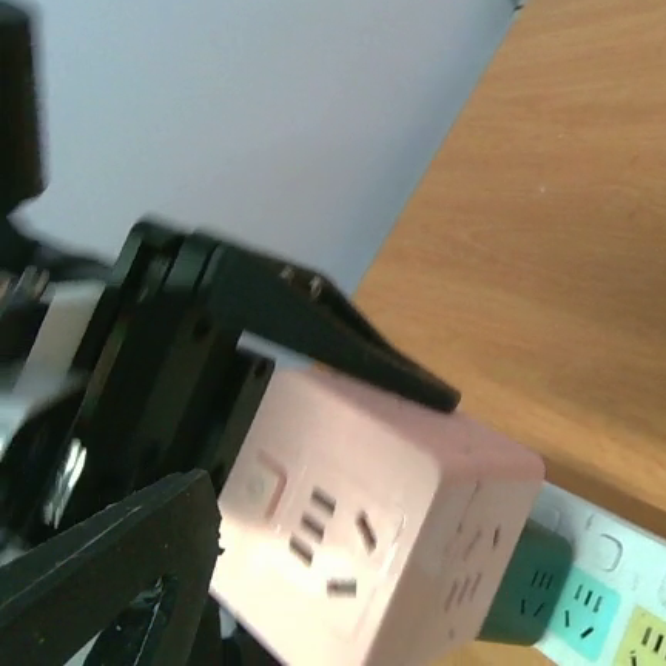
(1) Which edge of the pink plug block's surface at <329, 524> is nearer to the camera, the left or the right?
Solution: The right edge.
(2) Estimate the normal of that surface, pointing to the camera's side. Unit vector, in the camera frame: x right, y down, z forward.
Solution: (-0.65, -0.21, -0.73)
